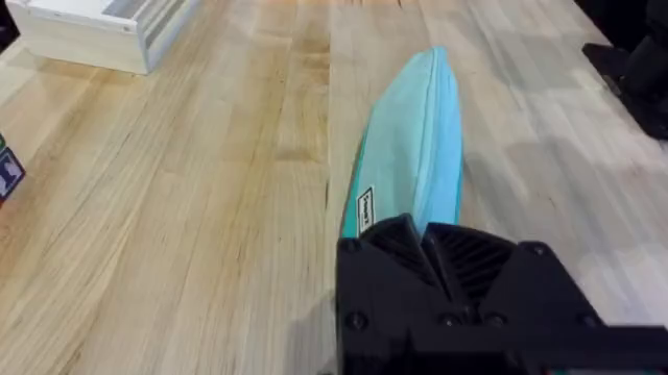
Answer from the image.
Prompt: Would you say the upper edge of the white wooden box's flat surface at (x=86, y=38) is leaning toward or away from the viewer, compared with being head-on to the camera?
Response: toward

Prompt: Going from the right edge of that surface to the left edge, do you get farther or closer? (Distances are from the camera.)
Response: farther

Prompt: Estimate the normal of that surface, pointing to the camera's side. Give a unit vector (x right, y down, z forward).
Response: x=-0.08, y=0.76, z=-0.65

